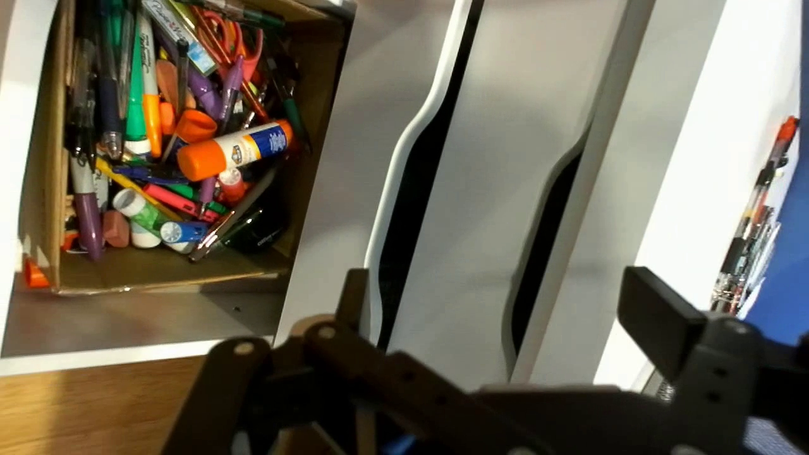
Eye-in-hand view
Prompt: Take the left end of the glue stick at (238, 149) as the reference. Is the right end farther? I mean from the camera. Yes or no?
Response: yes

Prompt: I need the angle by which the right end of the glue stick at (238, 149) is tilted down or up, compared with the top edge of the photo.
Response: 18° up

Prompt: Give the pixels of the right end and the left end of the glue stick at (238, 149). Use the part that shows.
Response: (292, 131) and (180, 168)

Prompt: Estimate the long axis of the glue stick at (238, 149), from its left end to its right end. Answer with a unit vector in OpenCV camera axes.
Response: [0.65, -0.40, 0.65]

